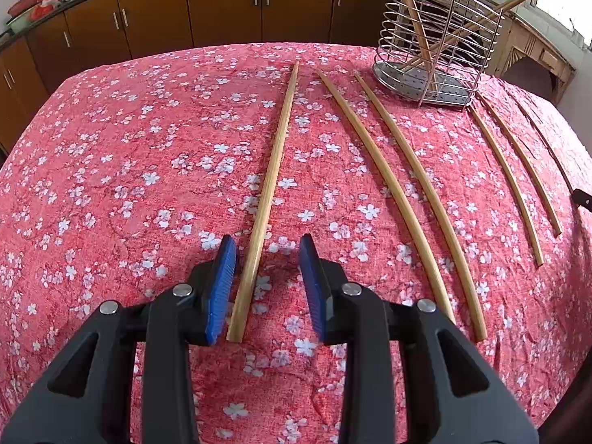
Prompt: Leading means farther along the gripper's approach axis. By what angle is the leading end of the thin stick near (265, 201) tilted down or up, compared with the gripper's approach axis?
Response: up by 36 degrees

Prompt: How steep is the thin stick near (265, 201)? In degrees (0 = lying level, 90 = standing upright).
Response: 0 degrees

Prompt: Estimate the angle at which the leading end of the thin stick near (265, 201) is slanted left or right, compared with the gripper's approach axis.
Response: right by 13 degrees

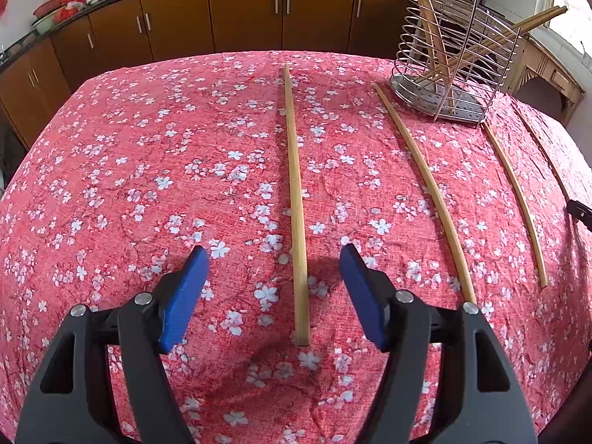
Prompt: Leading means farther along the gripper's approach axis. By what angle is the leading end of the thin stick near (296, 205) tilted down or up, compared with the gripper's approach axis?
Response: up by 37 degrees

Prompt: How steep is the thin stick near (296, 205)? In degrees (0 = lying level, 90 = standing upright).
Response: 0 degrees

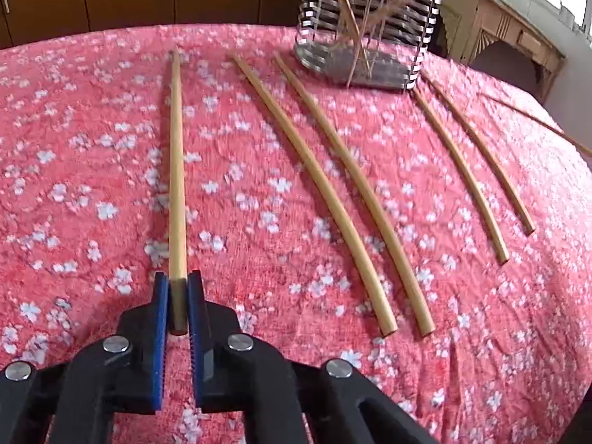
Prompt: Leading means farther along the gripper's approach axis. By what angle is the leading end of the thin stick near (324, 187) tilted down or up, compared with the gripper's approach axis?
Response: up by 34 degrees

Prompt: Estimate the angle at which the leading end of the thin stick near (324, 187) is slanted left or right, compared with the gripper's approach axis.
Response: left by 10 degrees

